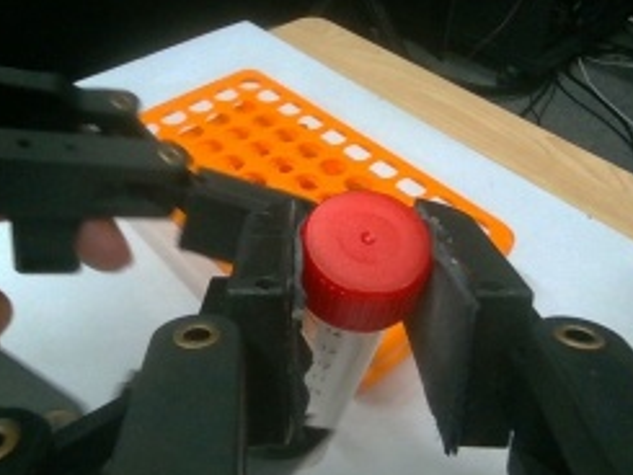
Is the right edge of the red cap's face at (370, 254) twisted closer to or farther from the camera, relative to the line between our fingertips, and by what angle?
1° farther
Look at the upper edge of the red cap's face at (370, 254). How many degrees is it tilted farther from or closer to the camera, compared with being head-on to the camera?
38° farther
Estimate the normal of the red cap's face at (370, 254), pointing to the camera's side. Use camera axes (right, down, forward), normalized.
x=0.05, y=-0.63, z=-0.77
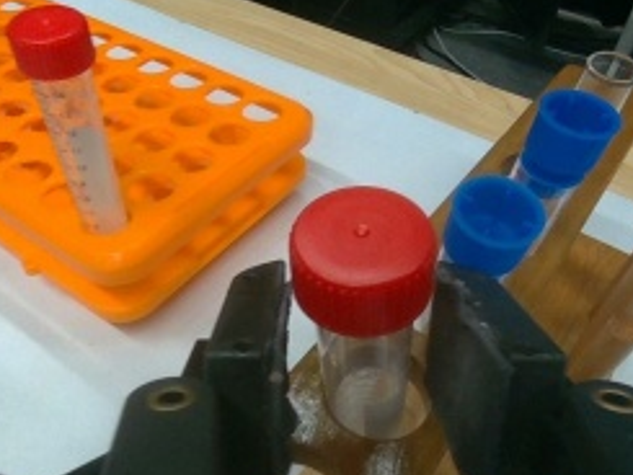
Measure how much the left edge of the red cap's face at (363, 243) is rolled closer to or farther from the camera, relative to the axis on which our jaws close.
4° farther
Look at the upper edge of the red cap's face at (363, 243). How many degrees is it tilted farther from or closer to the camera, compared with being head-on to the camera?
41° farther
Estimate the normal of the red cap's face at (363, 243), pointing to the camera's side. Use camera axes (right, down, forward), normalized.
x=-0.05, y=-0.66, z=-0.75
